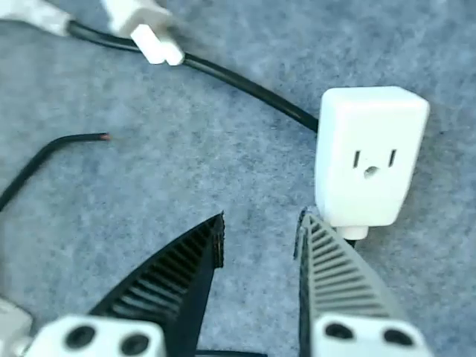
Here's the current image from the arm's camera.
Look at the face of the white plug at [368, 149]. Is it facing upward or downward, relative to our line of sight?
Down

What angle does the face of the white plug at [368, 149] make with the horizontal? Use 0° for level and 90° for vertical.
9 degrees

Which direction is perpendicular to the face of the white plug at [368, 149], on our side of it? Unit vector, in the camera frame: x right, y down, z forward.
x=-0.07, y=0.40, z=-0.91

